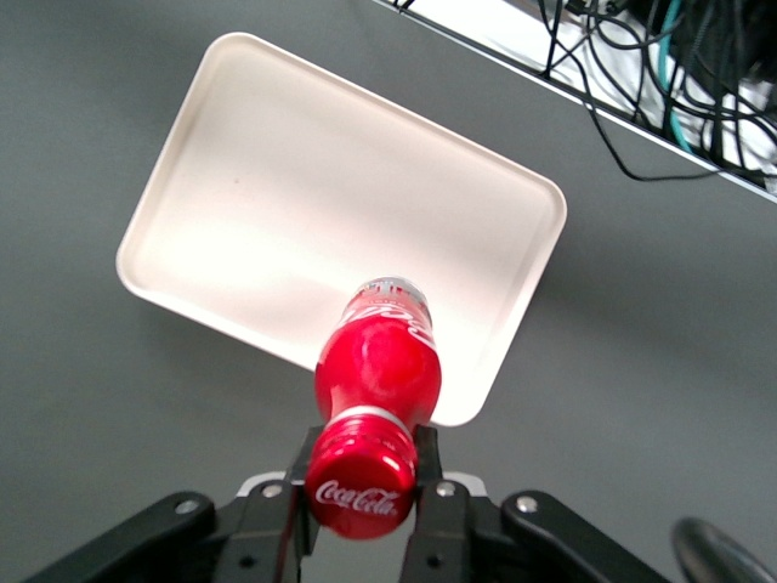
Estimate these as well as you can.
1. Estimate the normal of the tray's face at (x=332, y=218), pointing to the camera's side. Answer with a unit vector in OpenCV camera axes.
(0.09, 0.03, -1.00)
